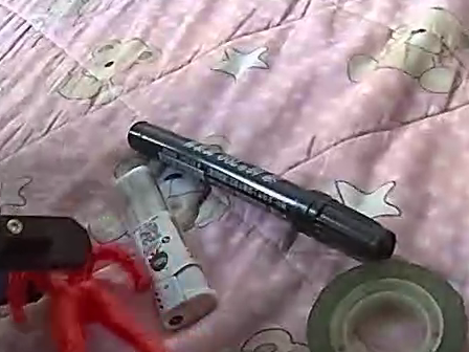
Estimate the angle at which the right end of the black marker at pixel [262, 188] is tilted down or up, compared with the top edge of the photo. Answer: 26° down
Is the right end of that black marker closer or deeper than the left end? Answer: closer
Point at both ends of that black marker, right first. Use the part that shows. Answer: [392, 254] and [130, 129]
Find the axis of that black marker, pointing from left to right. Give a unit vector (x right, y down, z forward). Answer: [0.68, 0.32, -0.66]
